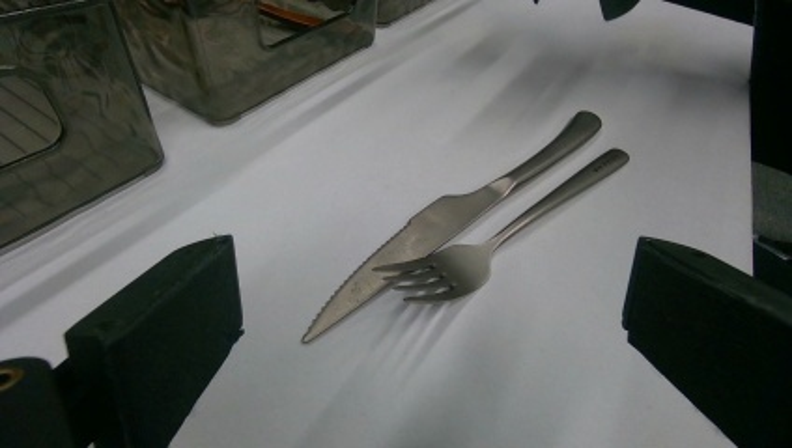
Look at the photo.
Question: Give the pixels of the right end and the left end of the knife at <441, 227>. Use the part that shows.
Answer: <599, 118> and <293, 328>

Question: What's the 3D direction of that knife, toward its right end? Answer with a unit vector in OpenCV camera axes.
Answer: (0.73, -0.46, 0.50)

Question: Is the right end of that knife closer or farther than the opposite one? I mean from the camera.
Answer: Farther

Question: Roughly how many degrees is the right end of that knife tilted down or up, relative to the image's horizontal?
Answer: Up by 34 degrees

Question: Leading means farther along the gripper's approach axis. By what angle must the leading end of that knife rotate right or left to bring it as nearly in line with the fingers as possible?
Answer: Turn it left by 50 degrees

